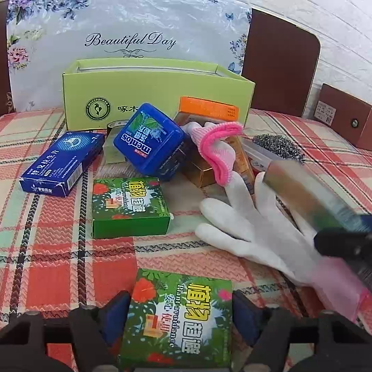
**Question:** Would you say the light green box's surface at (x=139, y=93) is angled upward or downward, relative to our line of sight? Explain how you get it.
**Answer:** Normal (right, down, forward): (0.25, 0.58, -0.77)
Result: Down

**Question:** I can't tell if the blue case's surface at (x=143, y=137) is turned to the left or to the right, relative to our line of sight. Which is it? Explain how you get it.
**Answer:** Normal (right, down, forward): (-0.35, -0.11, -0.93)
Result: Left

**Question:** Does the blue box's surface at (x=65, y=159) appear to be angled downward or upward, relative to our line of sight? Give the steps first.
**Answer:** Normal (right, down, forward): (0.14, -0.80, -0.59)
Result: Up

